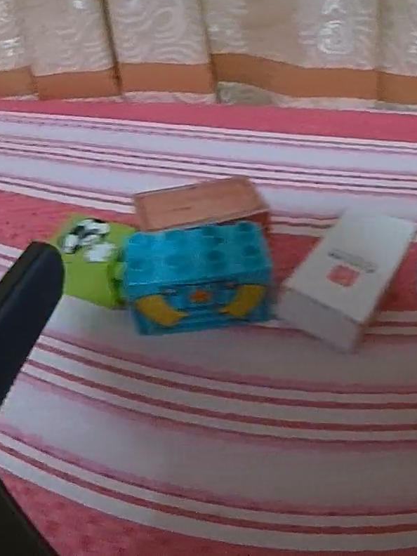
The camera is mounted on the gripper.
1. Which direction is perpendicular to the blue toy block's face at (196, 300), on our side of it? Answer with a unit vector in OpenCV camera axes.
x=0.11, y=0.71, z=-0.69
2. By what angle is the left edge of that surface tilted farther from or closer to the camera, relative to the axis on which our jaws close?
closer to the camera by 9°
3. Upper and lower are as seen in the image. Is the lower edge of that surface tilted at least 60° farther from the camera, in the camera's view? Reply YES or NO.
NO
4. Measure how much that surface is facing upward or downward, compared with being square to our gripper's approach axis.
downward by 10°
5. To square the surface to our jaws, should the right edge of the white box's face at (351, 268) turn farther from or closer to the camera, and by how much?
0°
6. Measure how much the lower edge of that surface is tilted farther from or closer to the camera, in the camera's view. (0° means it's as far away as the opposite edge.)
closer to the camera by 43°
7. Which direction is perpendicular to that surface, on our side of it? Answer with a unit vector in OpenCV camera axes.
x=-0.04, y=-0.66, z=-0.75
